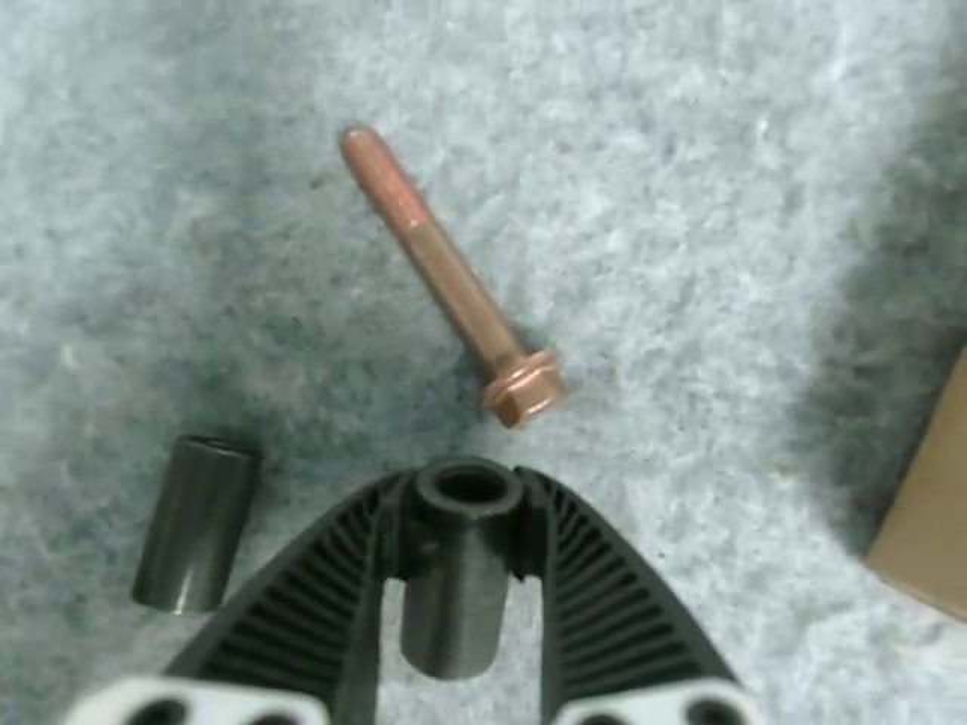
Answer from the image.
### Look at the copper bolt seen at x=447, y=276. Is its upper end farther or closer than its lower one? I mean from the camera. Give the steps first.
Ends: upper x=347, y=130; lower x=540, y=410
Axis, lower to upper (right, down, forward): (-0.55, -0.81, 0.22)
Result: Farther.

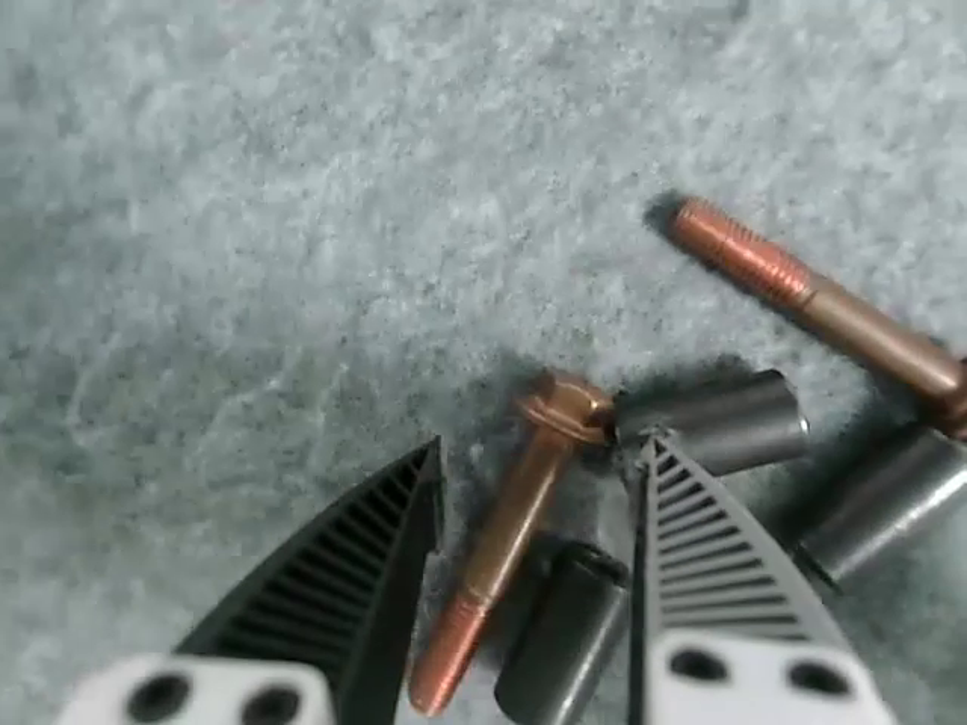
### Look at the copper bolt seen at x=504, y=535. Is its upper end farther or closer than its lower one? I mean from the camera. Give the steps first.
Ends: upper x=580, y=379; lower x=420, y=711
Axis, lower to upper (right, down, forward): (0.42, -0.90, -0.12)
Result: Closer.

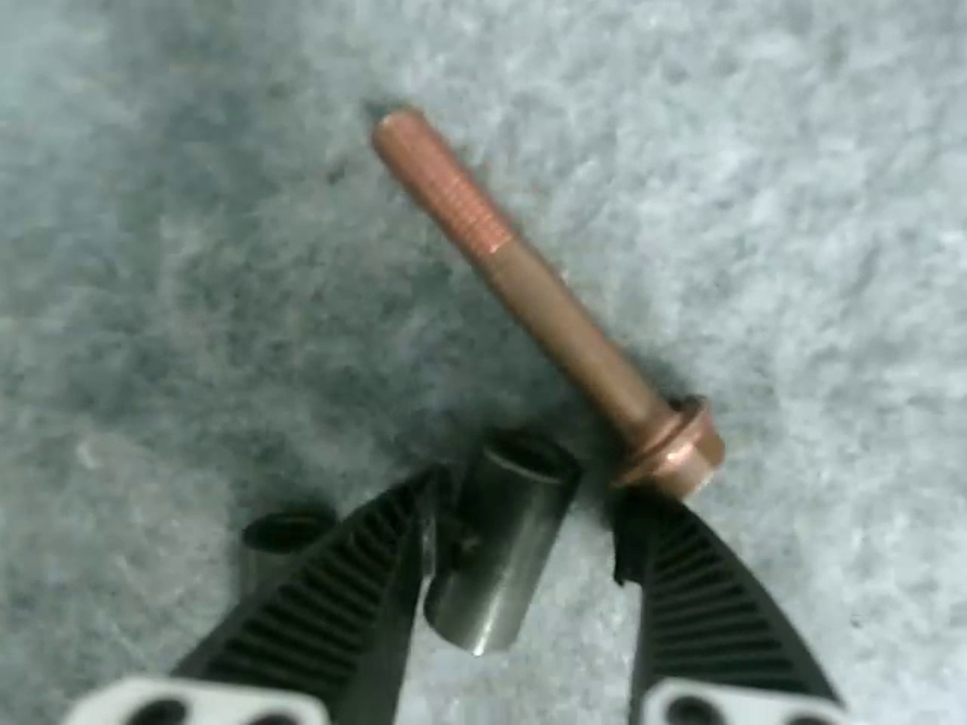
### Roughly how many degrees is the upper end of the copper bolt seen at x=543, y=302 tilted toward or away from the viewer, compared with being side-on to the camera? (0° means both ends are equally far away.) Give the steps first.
Ends: upper x=379, y=116; lower x=705, y=483
Axis, lower to upper (right, down, forward): (-0.67, -0.75, 0.00)
Result: 0 deg.

